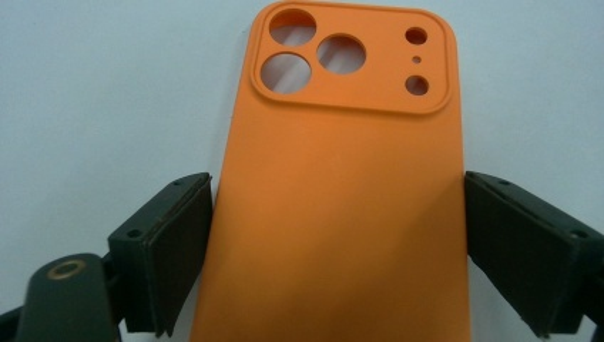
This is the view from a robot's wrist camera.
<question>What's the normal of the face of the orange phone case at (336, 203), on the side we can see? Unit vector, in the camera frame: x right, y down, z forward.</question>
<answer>x=-0.01, y=-0.29, z=-0.96</answer>
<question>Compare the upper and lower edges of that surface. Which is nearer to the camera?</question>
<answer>lower</answer>
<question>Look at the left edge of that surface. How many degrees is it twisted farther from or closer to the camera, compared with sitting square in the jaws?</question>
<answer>farther by 1 degree</answer>
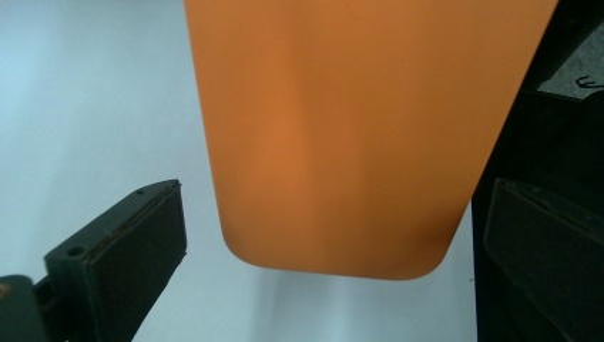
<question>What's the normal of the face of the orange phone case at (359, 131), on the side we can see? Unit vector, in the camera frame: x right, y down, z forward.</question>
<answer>x=-0.08, y=0.54, z=-0.84</answer>
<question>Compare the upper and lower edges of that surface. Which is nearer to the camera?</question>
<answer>upper</answer>
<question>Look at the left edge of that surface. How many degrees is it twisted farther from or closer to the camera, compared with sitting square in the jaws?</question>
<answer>farther by 5 degrees</answer>
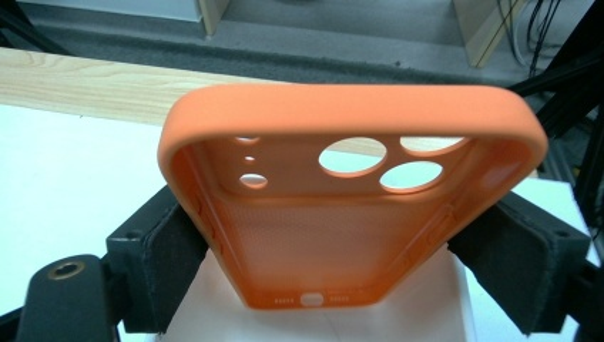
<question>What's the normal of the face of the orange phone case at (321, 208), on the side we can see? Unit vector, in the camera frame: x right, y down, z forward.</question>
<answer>x=0.03, y=0.80, z=-0.60</answer>
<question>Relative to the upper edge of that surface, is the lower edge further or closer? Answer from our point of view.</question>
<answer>further</answer>
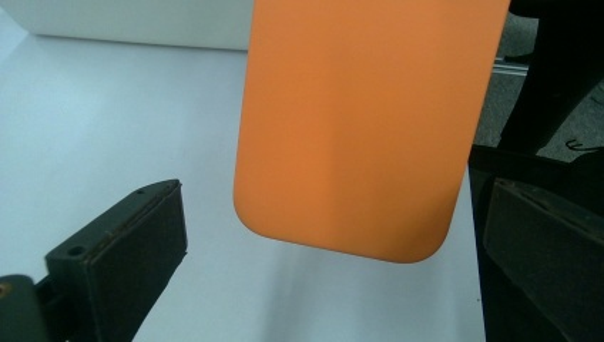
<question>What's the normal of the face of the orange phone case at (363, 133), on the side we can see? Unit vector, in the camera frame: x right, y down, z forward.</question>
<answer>x=-0.12, y=0.18, z=-0.98</answer>
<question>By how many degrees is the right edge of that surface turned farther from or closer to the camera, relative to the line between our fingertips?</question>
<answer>closer by 7 degrees</answer>
